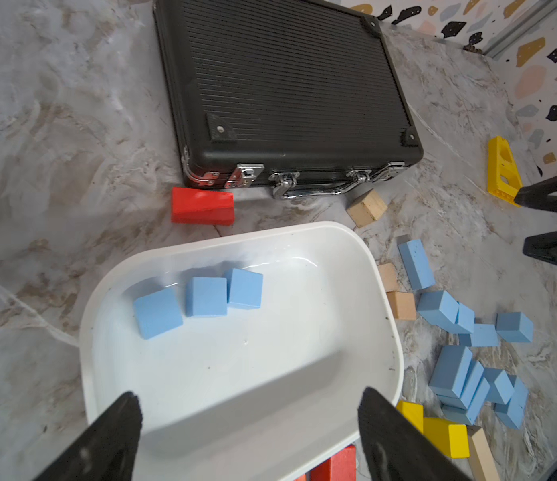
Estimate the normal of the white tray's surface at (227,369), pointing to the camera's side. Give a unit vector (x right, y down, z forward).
[0.47, -0.26, -0.85]

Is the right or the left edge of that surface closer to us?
Left.

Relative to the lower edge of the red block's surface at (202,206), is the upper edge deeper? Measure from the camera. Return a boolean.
True

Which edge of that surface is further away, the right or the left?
Right.

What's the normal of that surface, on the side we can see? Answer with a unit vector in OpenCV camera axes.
[0.47, -0.20, -0.86]

